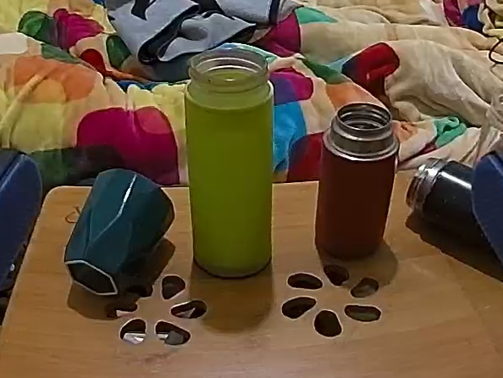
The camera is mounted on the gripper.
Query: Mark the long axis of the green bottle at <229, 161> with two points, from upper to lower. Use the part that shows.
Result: <224, 45> and <236, 276>
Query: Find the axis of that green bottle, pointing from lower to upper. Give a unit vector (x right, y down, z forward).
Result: [-0.03, -0.81, -0.58]
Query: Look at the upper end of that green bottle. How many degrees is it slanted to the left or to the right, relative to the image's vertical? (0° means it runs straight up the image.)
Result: to the left by 3 degrees
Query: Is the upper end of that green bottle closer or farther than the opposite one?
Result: closer
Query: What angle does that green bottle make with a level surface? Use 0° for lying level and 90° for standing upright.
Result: 85 degrees
